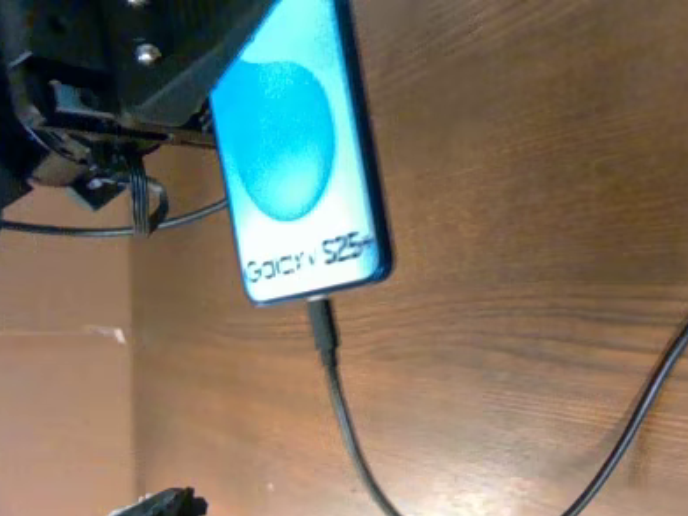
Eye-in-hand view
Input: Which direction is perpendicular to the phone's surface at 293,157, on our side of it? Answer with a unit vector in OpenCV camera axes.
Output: [-0.65, 0.05, -0.76]
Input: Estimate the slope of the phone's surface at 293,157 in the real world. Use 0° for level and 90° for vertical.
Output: 20°
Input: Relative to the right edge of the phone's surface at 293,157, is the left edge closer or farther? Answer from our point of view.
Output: Farther
